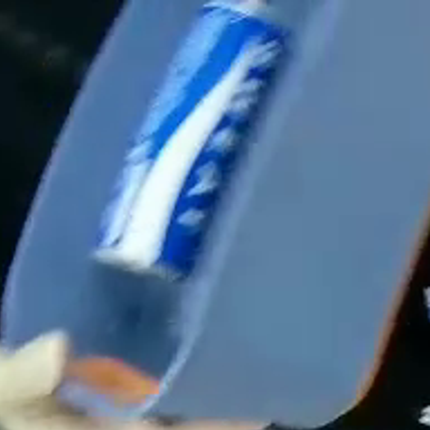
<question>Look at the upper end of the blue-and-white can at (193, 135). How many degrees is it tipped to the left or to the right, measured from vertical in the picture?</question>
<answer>23° right</answer>
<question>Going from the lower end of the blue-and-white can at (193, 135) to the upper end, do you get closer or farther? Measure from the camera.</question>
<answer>farther</answer>
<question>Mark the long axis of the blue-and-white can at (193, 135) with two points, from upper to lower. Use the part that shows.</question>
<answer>(258, 2) and (141, 273)</answer>
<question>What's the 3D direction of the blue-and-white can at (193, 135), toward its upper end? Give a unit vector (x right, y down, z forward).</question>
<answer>[0.33, -0.94, 0.12]</answer>
